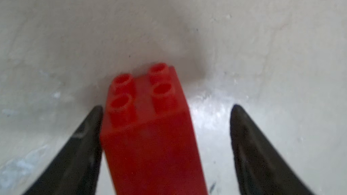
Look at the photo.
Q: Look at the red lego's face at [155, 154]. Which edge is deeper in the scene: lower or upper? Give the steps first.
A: Normal (right, down, forward): (0.14, 0.50, -0.86)
Result: Lower.
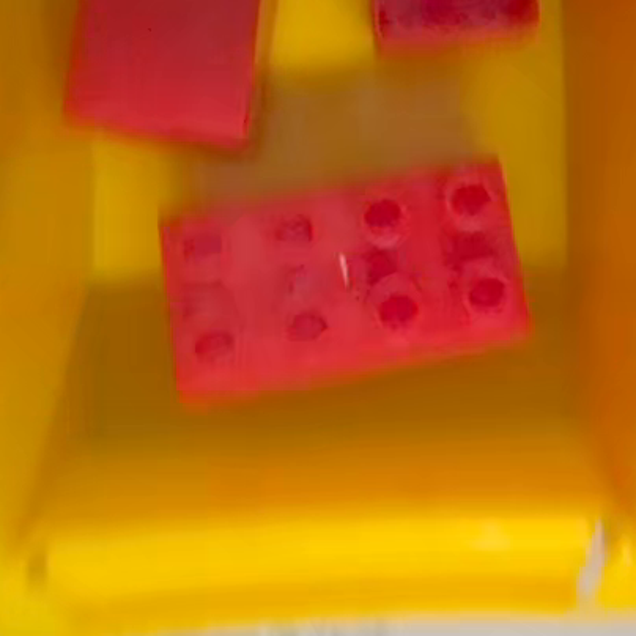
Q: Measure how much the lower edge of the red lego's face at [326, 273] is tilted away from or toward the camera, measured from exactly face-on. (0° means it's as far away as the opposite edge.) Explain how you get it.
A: Normal (right, down, forward): (-0.08, 0.10, -0.99)
Result: Away by 4 deg.
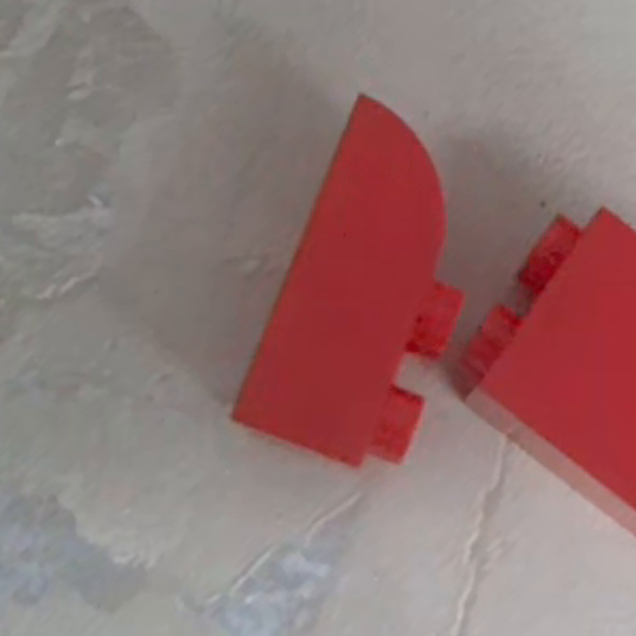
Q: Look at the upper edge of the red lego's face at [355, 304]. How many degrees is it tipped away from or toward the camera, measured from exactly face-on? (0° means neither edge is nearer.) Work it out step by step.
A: Normal (right, down, forward): (-0.05, -0.11, -0.99)
Result: Away by 7 deg.
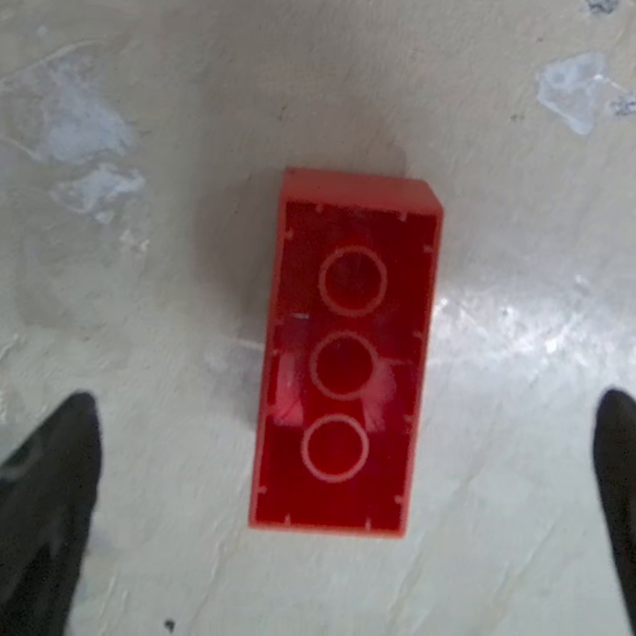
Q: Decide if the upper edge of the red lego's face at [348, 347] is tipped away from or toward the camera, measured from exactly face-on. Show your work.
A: Normal (right, down, forward): (-0.03, 0.43, -0.90)
Result: Toward.
